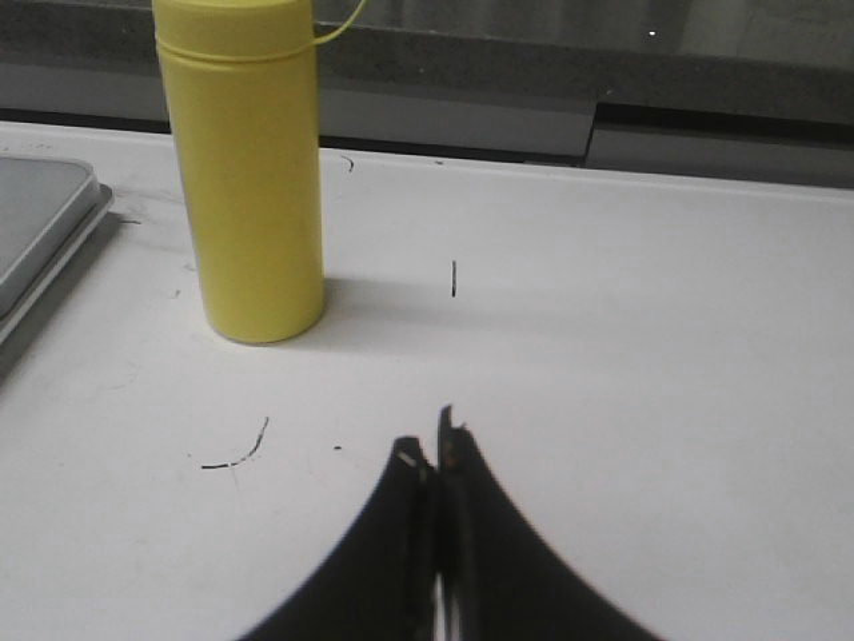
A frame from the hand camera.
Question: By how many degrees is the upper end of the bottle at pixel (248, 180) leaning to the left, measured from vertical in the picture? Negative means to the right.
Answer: 7

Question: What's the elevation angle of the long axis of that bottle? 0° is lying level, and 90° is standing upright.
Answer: 89 deg

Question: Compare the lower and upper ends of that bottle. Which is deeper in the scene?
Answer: lower

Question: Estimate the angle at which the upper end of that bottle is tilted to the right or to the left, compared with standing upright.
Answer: left by 1 deg

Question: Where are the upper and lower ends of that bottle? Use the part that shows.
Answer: (227, 0) and (267, 342)

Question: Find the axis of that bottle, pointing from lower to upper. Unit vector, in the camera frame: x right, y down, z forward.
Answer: x=0.07, y=-0.76, z=-0.64

